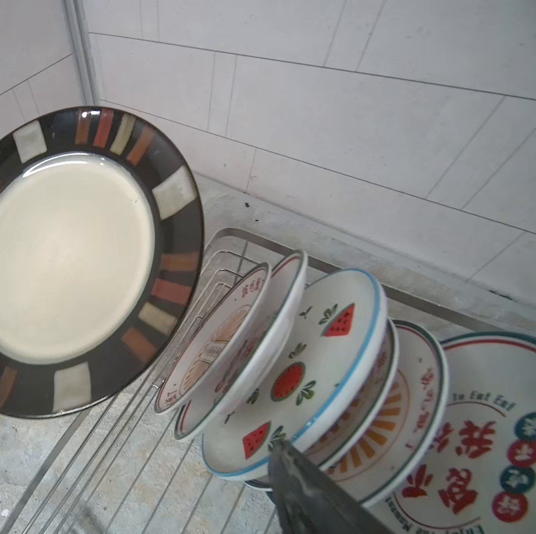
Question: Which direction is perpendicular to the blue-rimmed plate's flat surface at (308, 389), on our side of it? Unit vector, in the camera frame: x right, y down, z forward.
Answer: (-0.79, -0.60, -0.14)

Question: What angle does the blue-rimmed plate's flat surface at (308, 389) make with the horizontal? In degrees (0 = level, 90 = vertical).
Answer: 72°

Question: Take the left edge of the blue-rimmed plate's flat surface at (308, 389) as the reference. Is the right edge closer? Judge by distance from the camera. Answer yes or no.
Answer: yes

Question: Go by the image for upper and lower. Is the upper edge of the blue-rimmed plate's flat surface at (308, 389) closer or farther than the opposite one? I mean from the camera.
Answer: farther

